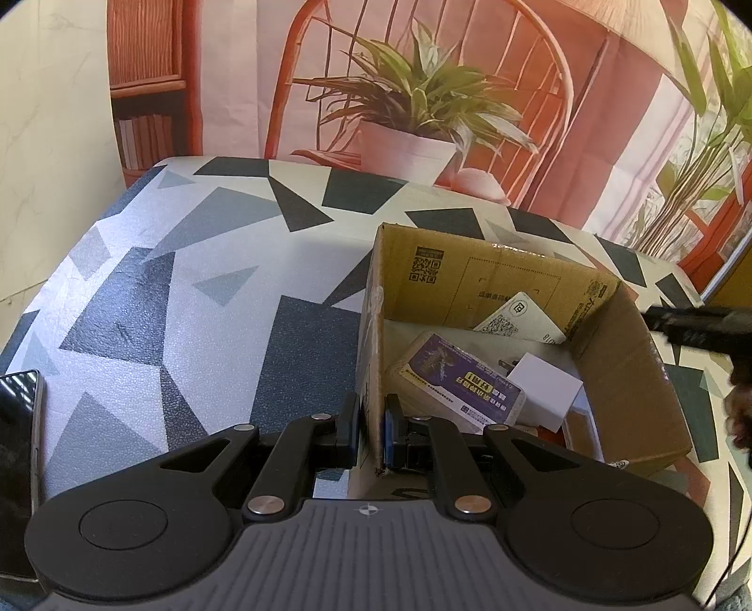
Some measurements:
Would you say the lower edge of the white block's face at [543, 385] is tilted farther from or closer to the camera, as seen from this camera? Closer
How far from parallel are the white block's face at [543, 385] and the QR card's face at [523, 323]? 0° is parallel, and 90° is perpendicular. 85°
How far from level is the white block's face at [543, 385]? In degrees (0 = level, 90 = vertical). 10°
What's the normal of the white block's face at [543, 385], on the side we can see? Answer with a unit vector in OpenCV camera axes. x=0.01, y=-0.74, z=-0.68
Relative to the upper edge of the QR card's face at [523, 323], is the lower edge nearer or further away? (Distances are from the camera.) Further away
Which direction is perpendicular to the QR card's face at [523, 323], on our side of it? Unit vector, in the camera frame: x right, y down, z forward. x=-0.02, y=0.61, z=-0.79
